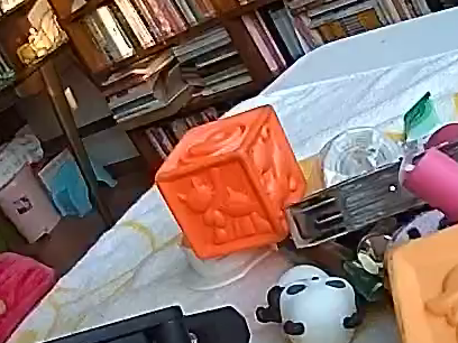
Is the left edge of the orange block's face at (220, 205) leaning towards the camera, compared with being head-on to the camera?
Nope

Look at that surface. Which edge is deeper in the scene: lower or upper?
The lower edge

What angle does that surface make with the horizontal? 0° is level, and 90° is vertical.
89°

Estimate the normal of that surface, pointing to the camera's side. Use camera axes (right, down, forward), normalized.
x=-0.39, y=0.49, z=-0.77

